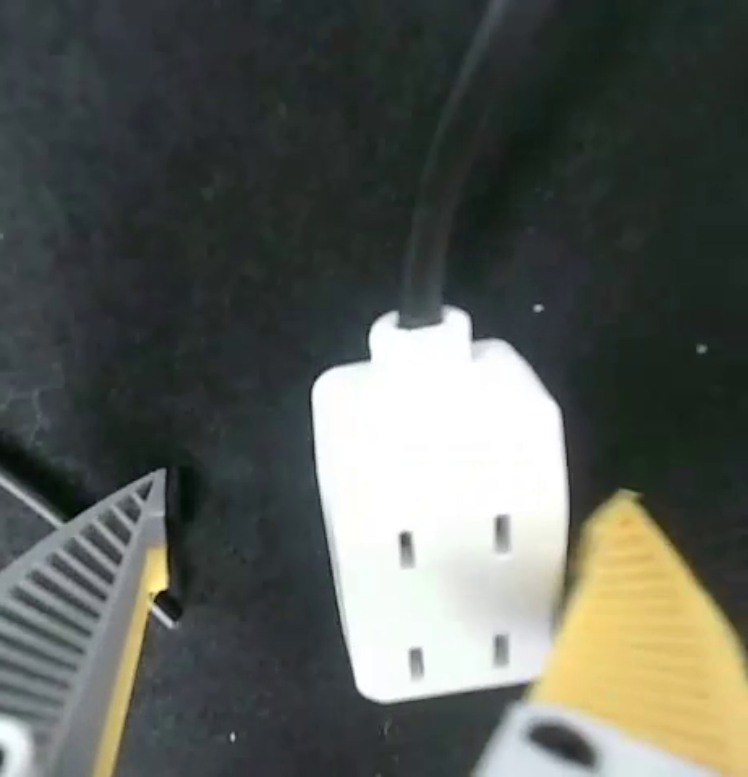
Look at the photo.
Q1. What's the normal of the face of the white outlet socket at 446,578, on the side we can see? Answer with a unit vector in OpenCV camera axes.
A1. [0.18, 0.46, -0.87]

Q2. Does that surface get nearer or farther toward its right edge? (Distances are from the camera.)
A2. farther

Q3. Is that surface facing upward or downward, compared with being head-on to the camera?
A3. downward

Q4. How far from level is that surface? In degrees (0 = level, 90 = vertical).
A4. 4 degrees

